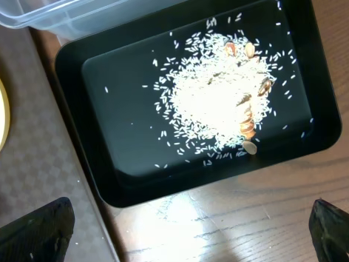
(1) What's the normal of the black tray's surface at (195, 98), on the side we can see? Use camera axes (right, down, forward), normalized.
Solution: [-0.09, 0.11, -0.99]
